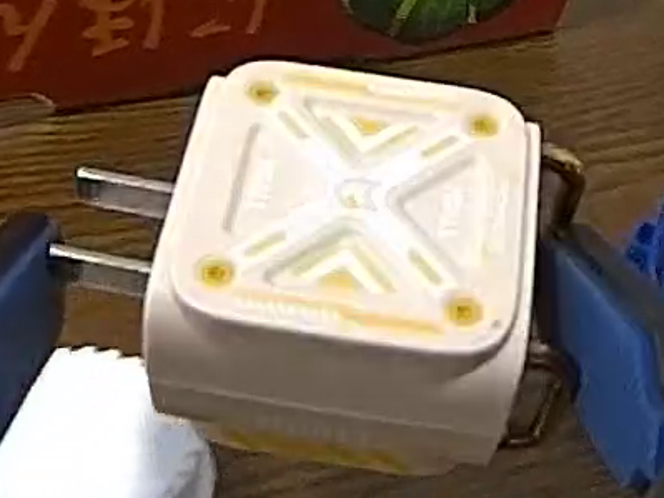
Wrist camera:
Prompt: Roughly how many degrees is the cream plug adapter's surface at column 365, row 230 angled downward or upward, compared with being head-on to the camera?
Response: Upward by 40 degrees

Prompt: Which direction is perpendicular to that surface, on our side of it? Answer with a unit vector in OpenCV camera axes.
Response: (0.05, -0.62, -0.78)

